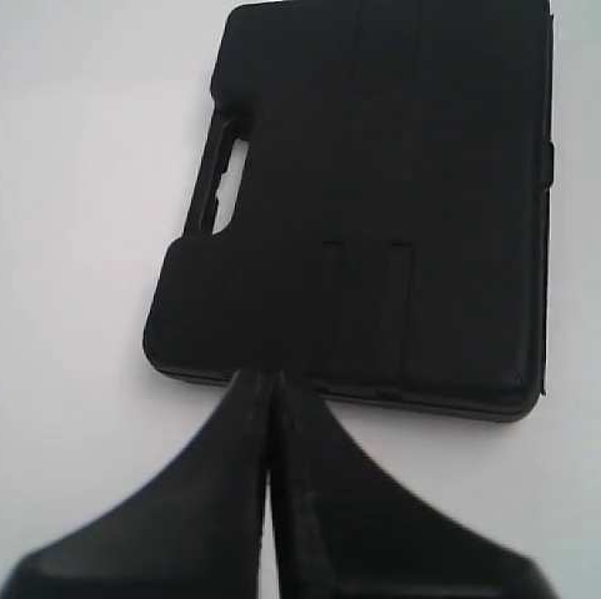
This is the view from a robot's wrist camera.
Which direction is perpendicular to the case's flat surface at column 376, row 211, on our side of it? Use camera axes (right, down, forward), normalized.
[-0.26, -0.36, -0.90]

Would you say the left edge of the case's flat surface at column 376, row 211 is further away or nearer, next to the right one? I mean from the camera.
Further away.

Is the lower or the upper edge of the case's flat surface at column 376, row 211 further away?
The upper edge.

